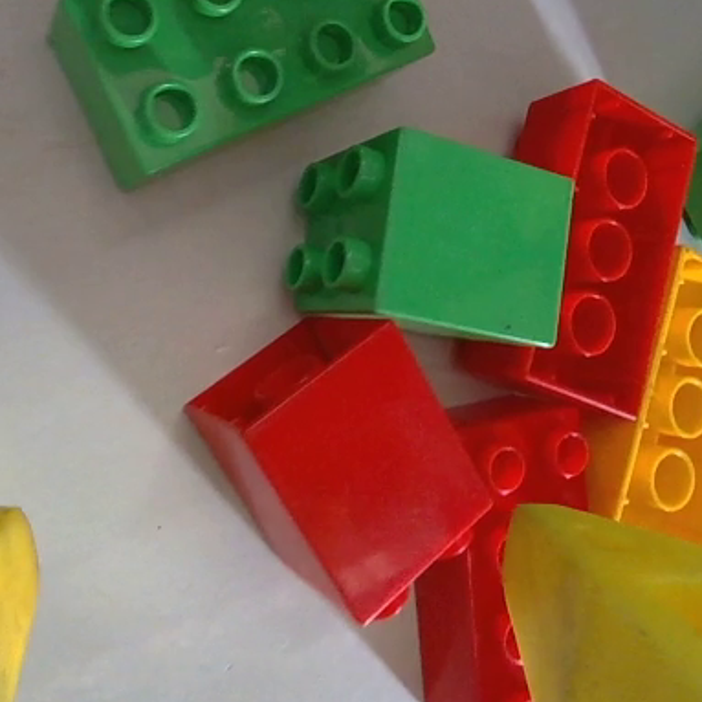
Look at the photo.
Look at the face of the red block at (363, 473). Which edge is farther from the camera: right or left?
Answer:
right
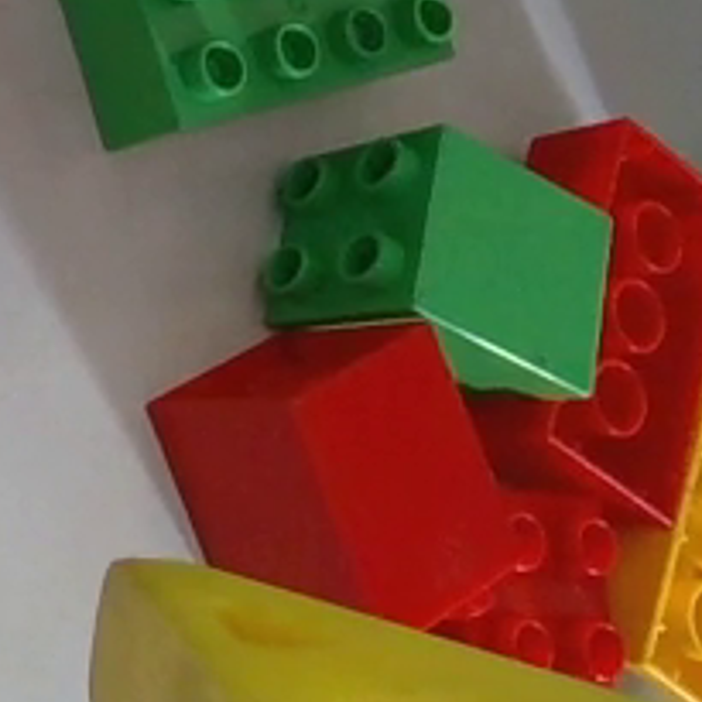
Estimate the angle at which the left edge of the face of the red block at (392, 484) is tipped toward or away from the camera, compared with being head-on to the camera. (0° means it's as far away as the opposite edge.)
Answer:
toward by 46°
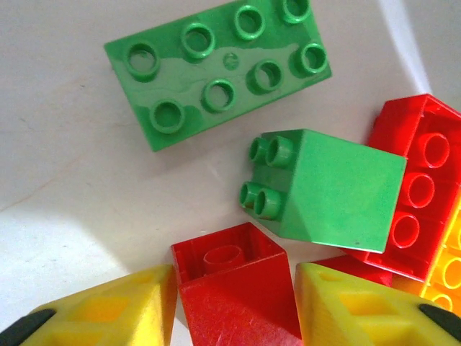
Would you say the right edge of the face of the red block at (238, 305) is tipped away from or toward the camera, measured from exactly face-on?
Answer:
away
